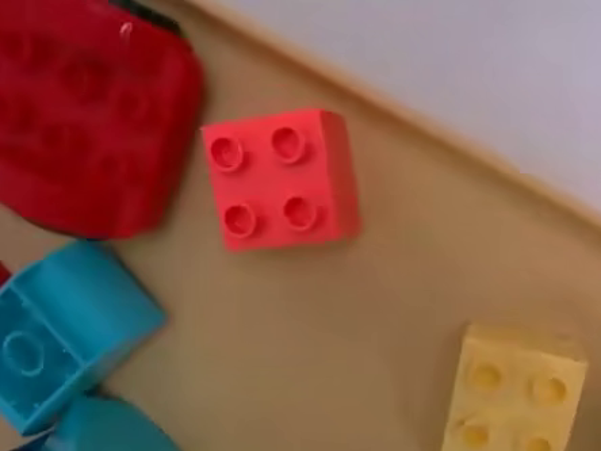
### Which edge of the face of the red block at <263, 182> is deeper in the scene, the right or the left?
Left

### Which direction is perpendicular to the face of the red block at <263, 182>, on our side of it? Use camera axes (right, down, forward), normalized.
x=-0.37, y=0.10, z=-0.92

